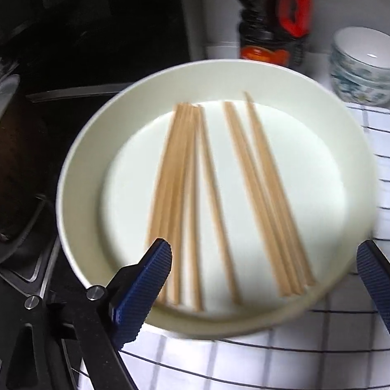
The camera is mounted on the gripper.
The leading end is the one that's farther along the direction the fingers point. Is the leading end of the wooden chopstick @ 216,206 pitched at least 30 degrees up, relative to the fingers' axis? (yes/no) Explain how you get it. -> Ends: upper 199,106; lower 238,305
Axis, lower to upper (right, down, forward): (-0.11, -0.85, 0.52)
Fingers: (0.25, -0.35, 0.90)
Result: Yes.
